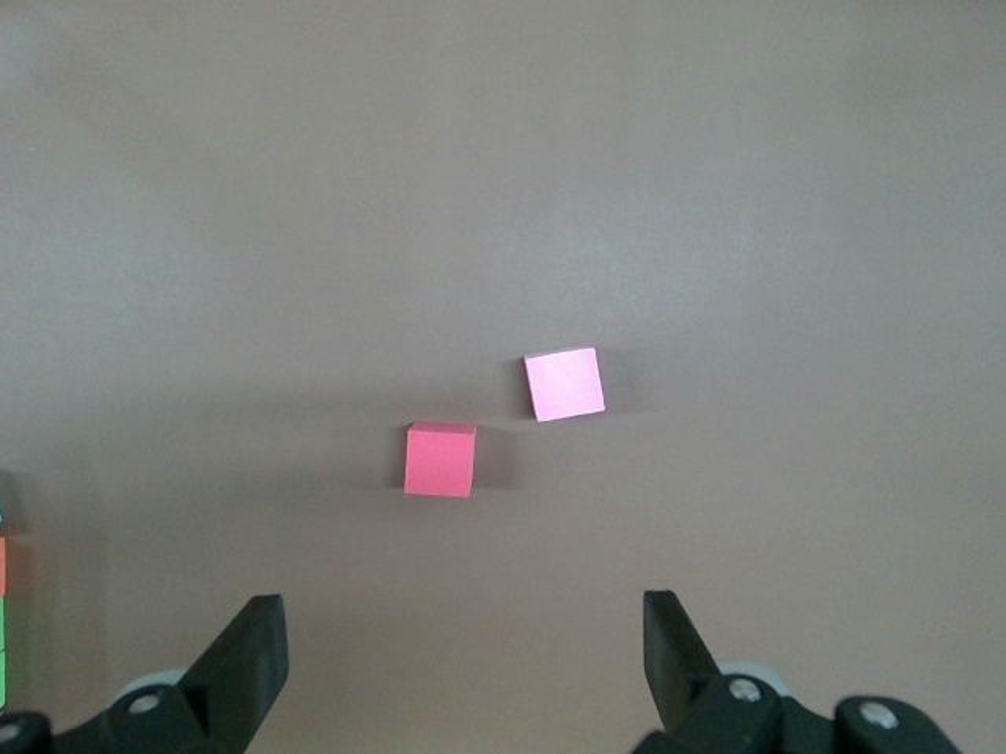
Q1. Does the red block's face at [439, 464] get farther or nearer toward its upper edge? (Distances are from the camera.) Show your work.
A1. Normal (right, down, forward): [-0.03, 0.09, -1.00]
Result: Nearer

